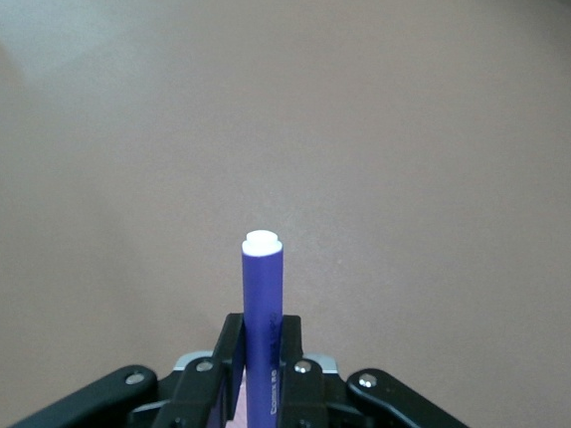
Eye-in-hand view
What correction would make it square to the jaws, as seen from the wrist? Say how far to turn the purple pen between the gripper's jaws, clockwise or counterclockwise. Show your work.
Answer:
Ends: lower [262, 427]; upper [262, 230]
Axis, upper to lower (right, down, forward): (-0.02, 0.95, 0.31)
Fingers: (0.00, -0.14, 0.99)
Result: turn it 2° counterclockwise
